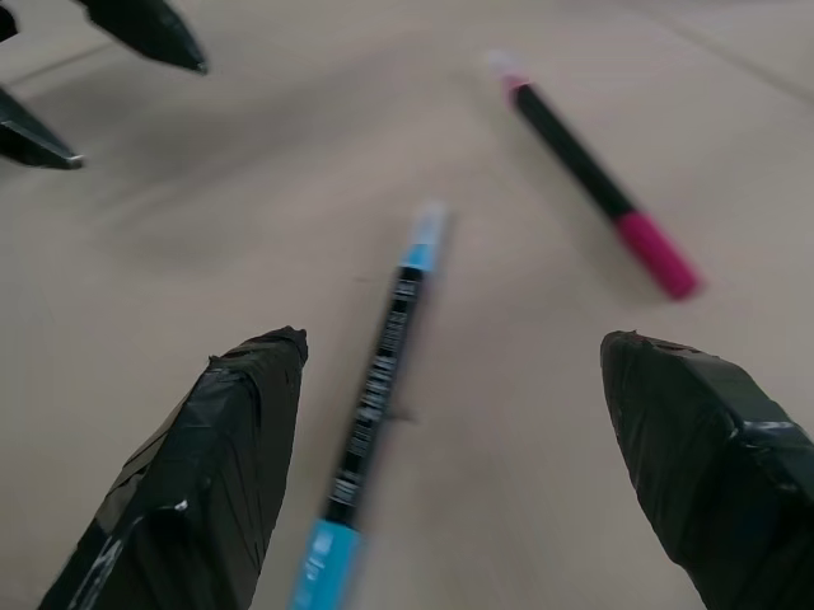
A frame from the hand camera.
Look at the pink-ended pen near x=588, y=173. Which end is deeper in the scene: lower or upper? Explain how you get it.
Ends: lower x=688, y=295; upper x=489, y=55
Axis, upper to lower (right, down, forward): (0.33, 0.78, -0.53)
Result: upper
